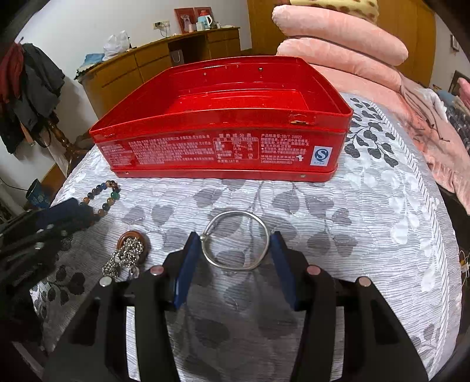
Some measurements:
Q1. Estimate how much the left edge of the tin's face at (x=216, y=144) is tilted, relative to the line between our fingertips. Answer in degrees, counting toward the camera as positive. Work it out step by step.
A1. Normal (right, down, forward): (-0.13, 0.78, -0.61)
Line between the fingertips: (1.00, 0.00, 0.00)
Result: -7

